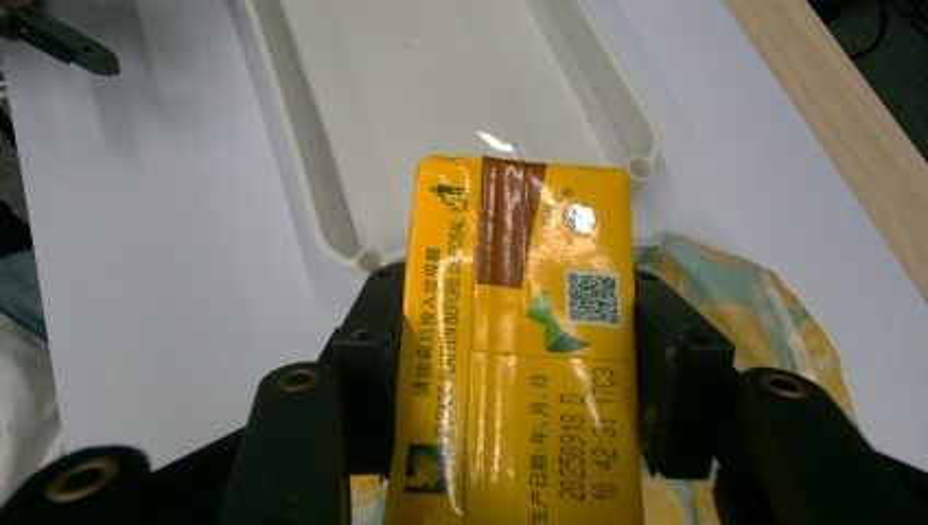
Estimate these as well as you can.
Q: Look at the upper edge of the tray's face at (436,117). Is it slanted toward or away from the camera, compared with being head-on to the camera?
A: Away
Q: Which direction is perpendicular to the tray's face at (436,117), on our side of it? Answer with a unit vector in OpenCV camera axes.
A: [0.03, -0.31, -0.95]
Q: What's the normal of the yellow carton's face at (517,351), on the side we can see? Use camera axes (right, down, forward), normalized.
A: [0.01, -0.31, -0.95]
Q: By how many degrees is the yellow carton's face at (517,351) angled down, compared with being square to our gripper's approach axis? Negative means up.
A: -36
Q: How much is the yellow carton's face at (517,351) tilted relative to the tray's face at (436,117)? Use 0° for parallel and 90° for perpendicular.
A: 1 degree
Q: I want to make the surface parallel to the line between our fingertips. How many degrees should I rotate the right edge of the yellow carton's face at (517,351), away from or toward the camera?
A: 0 degrees
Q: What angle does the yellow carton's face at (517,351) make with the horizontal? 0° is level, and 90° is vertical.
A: 2 degrees
